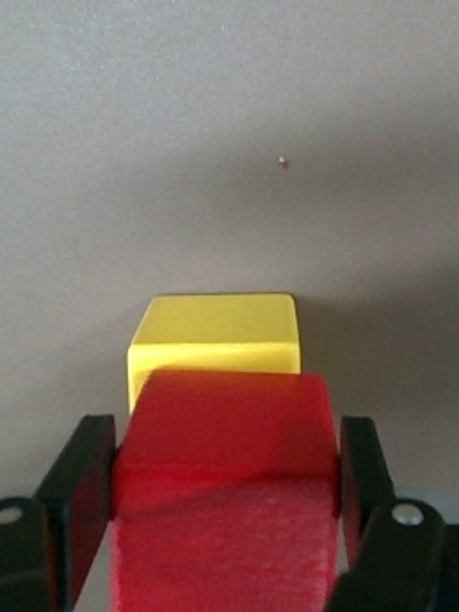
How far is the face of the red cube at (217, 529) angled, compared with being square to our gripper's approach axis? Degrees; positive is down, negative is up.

2

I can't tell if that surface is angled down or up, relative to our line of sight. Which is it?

down

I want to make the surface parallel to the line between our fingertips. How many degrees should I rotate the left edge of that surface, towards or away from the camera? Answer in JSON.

{"turn": "towards", "degrees": 1}

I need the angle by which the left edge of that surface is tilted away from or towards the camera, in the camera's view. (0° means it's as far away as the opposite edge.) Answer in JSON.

{"direction": "away", "degrees": 6}

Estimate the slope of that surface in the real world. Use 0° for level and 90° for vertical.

3°

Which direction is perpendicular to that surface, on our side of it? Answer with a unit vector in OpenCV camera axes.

(-0.08, 0.28, -0.96)

